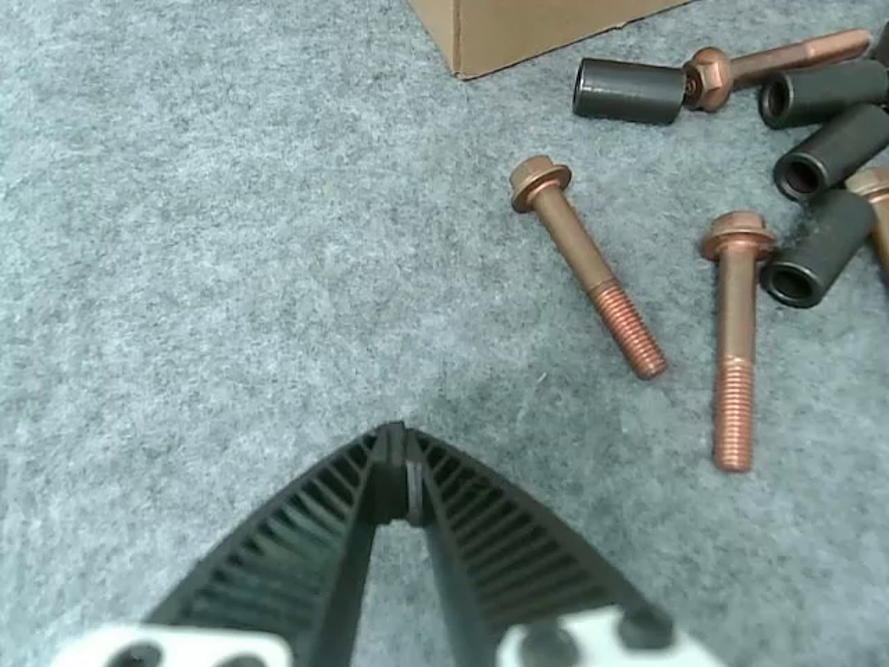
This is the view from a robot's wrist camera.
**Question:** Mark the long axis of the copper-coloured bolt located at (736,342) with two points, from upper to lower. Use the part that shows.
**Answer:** (740,212) and (732,472)

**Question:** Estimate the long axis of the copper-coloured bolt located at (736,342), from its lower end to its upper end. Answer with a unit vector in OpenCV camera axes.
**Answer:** x=0.17, y=-0.94, z=0.31

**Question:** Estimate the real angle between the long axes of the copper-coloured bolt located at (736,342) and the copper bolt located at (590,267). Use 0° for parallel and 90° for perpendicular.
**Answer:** 36 degrees

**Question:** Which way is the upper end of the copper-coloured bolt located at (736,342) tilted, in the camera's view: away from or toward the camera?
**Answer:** away

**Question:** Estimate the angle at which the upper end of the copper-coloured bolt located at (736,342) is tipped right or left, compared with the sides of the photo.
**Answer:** 2 degrees right

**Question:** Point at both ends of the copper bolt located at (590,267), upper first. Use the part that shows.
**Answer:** (524,161) and (658,374)

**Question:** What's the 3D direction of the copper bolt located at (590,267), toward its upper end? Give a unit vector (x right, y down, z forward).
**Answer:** x=-0.44, y=-0.85, z=0.30

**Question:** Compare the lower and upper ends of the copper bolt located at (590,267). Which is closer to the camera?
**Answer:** lower

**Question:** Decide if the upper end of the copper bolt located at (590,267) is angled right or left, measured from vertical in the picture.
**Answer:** left

